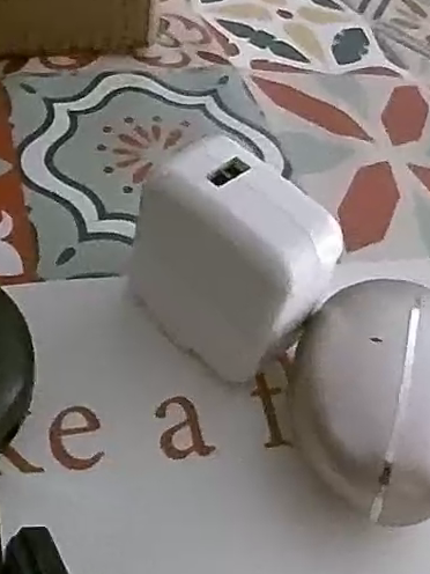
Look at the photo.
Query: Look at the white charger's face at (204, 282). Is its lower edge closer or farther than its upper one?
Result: farther
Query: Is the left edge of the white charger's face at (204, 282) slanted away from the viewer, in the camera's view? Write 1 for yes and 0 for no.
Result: 1
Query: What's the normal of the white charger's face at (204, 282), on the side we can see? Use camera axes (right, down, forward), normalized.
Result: [-0.62, 0.45, -0.64]
